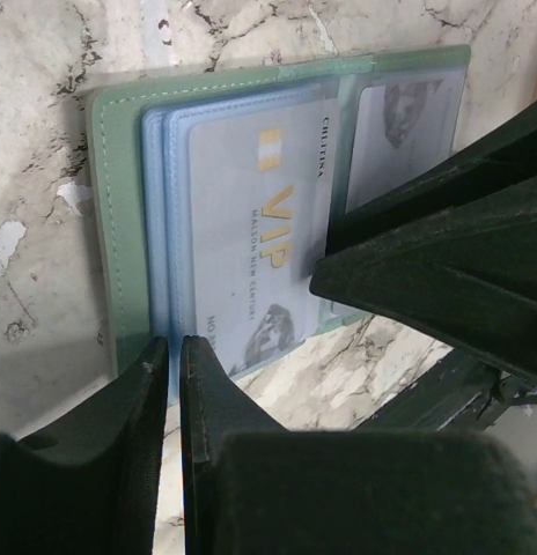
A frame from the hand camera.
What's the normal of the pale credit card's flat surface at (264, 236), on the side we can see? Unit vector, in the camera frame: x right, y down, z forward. x=0.66, y=0.35, z=-0.67
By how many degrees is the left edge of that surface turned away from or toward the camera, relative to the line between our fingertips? toward the camera by 34°
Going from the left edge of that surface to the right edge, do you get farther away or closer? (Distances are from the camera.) farther away
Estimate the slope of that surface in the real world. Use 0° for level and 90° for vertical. 2°
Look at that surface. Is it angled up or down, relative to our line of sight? down
